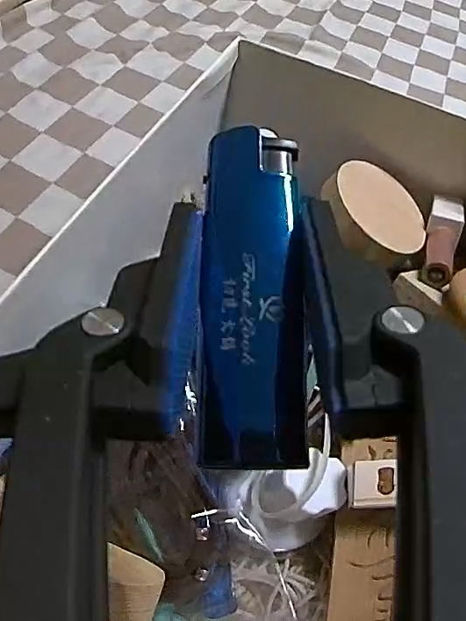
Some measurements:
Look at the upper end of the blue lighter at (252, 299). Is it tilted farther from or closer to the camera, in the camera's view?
farther
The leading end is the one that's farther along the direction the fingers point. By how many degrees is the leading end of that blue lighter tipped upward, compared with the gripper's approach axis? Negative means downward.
41
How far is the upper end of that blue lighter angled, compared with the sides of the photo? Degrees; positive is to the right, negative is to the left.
-1
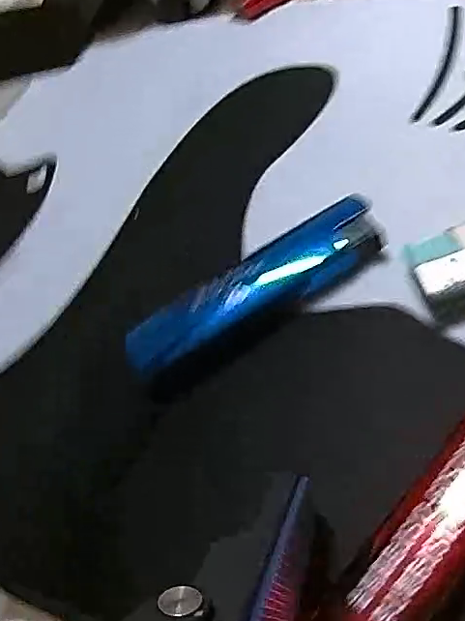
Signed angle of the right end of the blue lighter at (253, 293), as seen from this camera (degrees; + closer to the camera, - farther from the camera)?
-4
